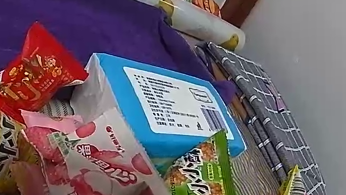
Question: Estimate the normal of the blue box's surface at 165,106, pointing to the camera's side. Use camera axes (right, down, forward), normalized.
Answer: x=0.60, y=-0.65, z=-0.46

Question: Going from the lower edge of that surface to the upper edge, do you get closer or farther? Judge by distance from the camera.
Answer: Farther

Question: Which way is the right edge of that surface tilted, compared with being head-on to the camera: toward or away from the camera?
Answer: Away from the camera

